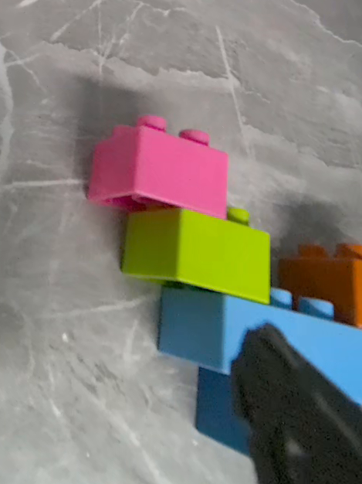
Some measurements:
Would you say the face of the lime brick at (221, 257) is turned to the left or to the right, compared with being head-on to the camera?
to the right
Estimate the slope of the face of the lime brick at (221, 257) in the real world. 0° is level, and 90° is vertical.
4°
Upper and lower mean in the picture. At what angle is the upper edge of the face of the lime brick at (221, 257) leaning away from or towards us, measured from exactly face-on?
2° away from us
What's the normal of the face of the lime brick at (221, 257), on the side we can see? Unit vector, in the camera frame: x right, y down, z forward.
(0.50, -0.04, -0.86)
